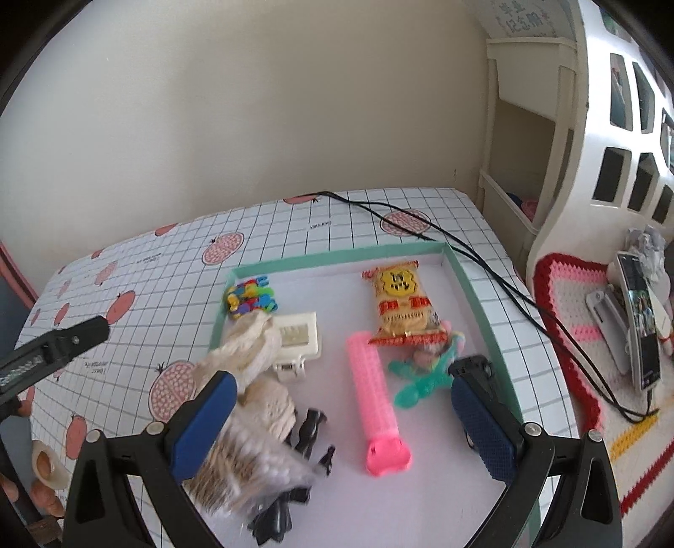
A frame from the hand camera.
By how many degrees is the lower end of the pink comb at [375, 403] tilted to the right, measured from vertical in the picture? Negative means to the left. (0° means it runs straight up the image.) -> 15
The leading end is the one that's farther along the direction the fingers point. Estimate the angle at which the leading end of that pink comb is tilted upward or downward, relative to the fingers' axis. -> Upward by 32°.
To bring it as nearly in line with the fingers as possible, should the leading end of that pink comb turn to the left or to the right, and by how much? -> Turn it to the right by 12°.
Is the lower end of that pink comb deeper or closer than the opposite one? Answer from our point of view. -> Closer.
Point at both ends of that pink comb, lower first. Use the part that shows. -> [393, 473] and [356, 332]
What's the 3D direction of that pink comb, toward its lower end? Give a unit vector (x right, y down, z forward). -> (0.16, 0.65, -0.74)
